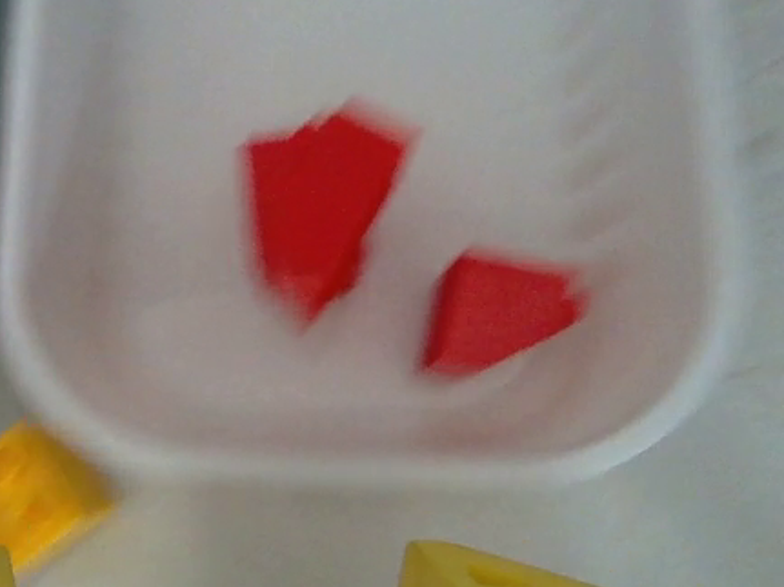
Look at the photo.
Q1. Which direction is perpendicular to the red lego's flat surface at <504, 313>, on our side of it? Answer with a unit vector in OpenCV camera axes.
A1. (0.11, -0.17, -0.98)

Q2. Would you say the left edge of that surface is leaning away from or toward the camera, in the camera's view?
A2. Toward

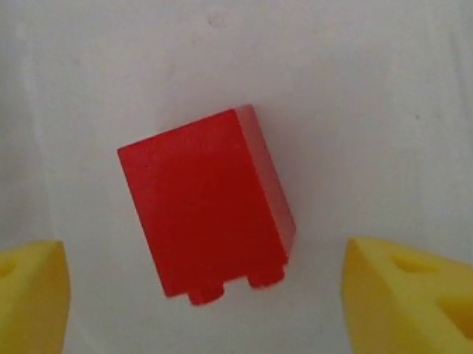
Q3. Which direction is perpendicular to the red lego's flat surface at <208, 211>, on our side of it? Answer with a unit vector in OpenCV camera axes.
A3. (-0.14, 0.19, -0.97)

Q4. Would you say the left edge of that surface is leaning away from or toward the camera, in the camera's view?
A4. Away

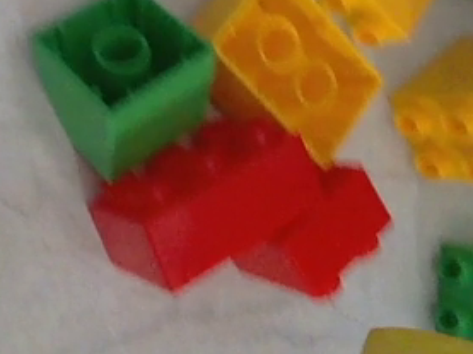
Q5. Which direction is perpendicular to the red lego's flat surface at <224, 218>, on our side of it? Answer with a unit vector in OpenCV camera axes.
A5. (0.57, 0.07, -0.82)

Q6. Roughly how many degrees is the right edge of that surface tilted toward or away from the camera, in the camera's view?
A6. 34° away

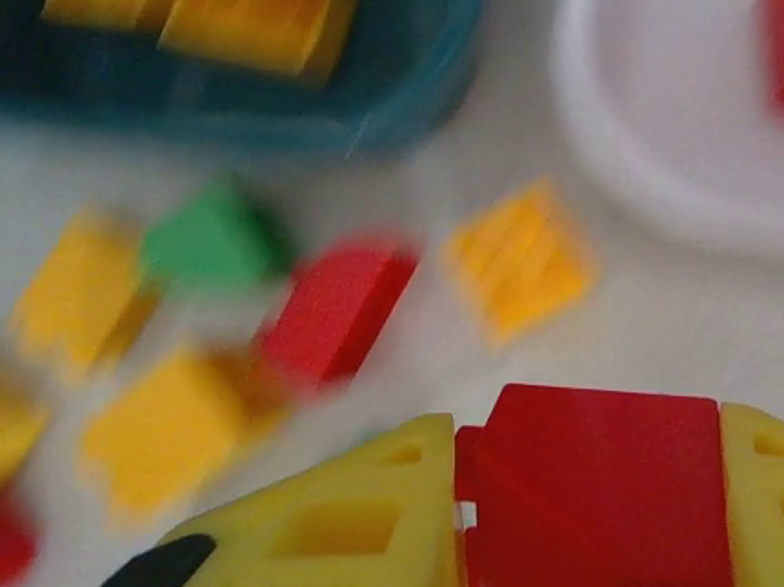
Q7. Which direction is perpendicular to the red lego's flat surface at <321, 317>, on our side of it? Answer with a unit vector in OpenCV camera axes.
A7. (-0.27, -0.03, -0.96)

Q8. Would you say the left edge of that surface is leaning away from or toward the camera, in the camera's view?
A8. Away

